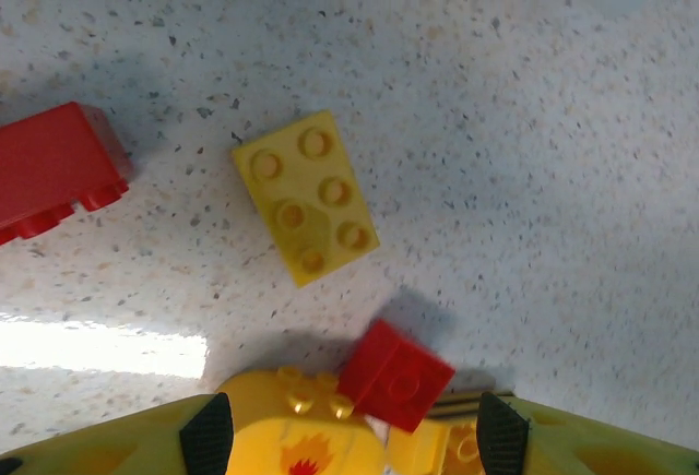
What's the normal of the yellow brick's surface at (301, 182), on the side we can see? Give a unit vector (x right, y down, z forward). [0.35, 0.19, -0.92]
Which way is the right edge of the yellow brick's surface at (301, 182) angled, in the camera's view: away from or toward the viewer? away
